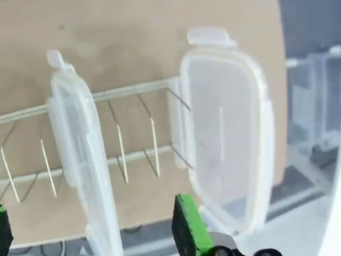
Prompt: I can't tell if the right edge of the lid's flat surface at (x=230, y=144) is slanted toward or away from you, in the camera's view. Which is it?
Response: toward

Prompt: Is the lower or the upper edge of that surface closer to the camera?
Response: upper

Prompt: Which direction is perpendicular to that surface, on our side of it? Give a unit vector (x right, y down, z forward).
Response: x=-0.92, y=0.19, z=-0.35

